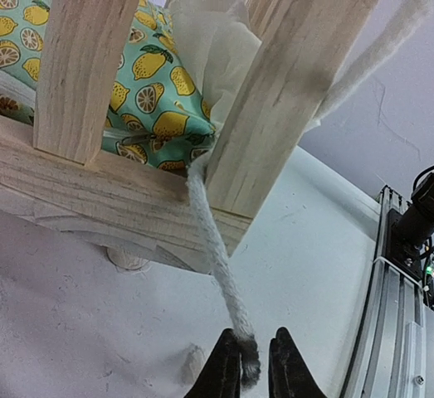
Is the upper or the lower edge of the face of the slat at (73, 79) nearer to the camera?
Upper
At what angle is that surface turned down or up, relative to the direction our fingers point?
12 degrees down
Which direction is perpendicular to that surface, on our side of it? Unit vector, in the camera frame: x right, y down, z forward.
[0.01, 0.61, -0.79]
